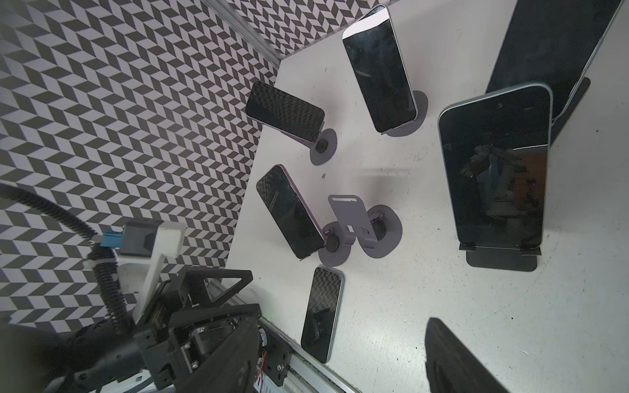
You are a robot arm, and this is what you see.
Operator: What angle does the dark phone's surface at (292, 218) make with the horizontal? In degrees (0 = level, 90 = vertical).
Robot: 34°
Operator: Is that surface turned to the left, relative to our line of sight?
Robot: Yes
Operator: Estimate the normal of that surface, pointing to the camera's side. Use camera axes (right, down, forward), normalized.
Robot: (-0.35, 0.19, -0.92)
